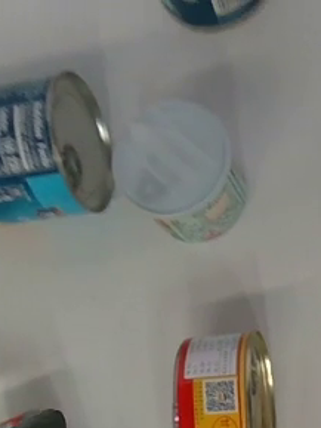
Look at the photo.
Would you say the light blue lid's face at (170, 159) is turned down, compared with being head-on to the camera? no
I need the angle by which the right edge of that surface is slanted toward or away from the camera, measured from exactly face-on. 21° toward the camera
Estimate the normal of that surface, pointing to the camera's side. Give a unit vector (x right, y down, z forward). x=-0.36, y=-0.22, z=-0.91
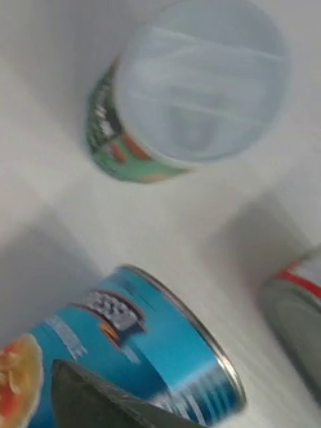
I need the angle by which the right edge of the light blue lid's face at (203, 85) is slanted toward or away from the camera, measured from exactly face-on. 26° away from the camera
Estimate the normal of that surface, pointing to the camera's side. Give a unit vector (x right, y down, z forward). x=0.39, y=0.02, z=-0.92
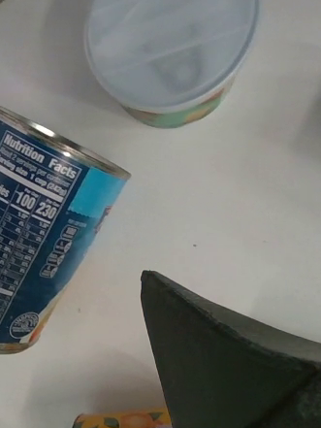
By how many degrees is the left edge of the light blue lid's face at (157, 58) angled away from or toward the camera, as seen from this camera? 3° away from the camera
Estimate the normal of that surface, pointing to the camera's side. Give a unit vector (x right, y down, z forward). x=-0.03, y=0.16, z=-0.99
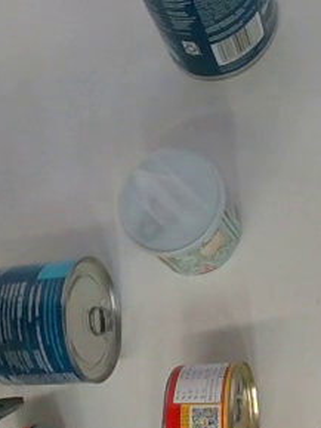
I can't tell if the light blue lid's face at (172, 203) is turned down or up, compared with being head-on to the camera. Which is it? up
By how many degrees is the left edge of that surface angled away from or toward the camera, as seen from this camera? 21° away from the camera
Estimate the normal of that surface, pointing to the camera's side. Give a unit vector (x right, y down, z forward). x=-0.37, y=-0.25, z=-0.89
